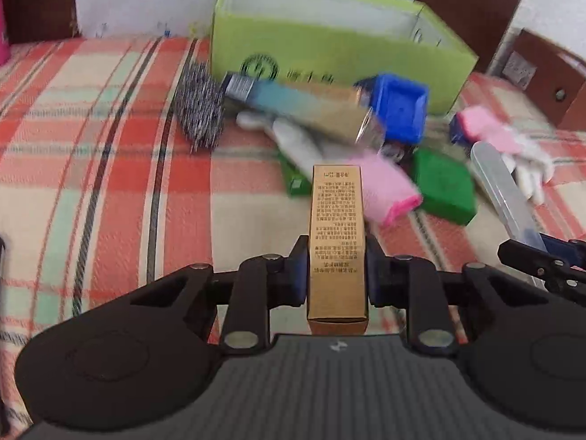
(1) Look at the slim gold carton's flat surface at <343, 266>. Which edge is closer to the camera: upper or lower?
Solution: lower
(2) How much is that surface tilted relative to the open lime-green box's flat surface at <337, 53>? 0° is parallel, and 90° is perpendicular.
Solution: 84°
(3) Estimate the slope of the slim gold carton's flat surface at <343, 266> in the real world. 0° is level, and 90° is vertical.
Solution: 19°
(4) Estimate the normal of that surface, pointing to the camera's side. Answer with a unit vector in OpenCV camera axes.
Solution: [-0.16, -0.58, -0.80]
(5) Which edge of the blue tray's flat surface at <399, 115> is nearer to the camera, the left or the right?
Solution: left
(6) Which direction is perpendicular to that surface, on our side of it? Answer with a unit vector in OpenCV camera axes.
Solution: [0.30, 0.15, -0.94]
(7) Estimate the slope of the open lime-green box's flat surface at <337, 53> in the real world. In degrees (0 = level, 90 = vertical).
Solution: 88°
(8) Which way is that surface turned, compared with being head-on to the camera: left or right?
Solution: right
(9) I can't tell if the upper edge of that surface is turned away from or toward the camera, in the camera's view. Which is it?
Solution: toward
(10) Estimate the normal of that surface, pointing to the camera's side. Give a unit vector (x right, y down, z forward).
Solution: [0.11, 0.85, -0.52]
